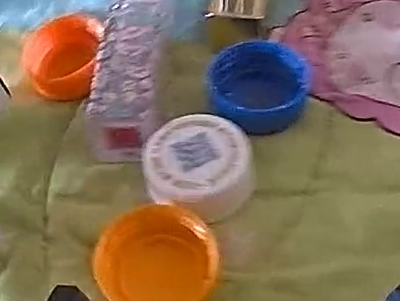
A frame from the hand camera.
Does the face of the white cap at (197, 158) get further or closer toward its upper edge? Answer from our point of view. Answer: Further.
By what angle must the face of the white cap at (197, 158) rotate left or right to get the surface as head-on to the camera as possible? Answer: Turn it 7 degrees right.
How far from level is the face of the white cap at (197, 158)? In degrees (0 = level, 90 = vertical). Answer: 0 degrees.
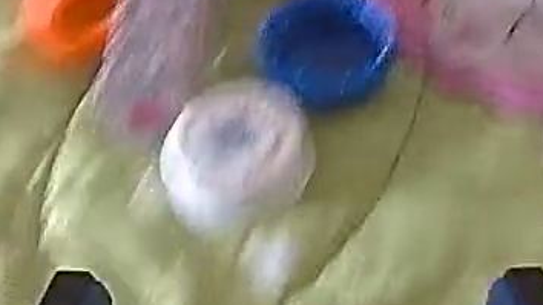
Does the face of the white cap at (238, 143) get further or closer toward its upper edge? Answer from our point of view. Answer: Further.
